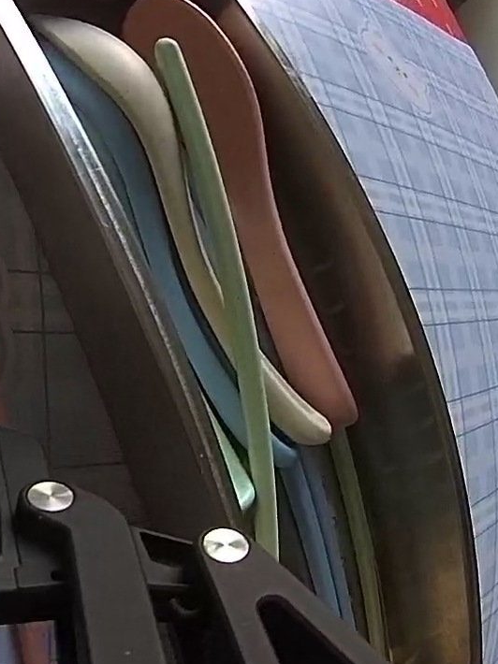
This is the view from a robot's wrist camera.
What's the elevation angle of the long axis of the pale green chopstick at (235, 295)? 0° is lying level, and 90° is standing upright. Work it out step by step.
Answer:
Ends: lower (267, 558); upper (161, 39)
Axis, upper to lower (right, down, forward): (0.21, 0.98, -0.01)
Up: (0.64, -0.25, -0.73)
Result: 6°
